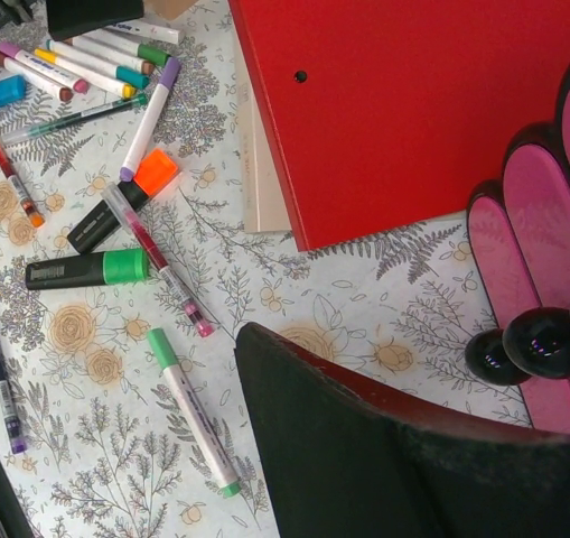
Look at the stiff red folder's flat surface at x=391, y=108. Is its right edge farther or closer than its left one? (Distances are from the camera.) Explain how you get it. Normal (right, down, forward): x=0.19, y=0.04, z=-0.98
Result: farther
